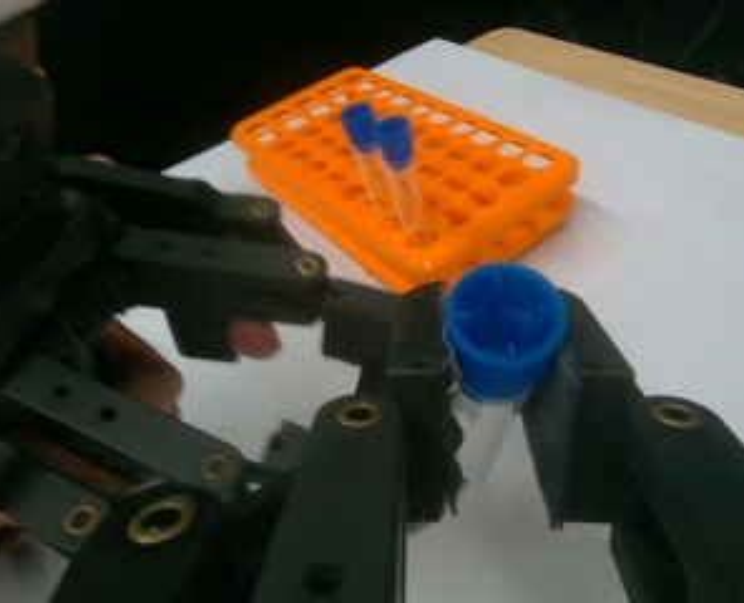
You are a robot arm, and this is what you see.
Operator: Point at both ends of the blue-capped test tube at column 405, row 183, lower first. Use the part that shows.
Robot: column 420, row 246 and column 389, row 117
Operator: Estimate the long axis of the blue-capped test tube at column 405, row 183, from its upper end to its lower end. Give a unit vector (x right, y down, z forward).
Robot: x=0.23, y=0.61, z=0.76
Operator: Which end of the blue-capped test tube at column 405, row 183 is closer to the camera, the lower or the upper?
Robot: upper
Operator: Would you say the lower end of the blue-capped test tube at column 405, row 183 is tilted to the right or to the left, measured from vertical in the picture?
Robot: right
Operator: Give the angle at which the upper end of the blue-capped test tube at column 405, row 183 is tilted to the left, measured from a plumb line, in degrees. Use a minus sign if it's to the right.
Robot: 0
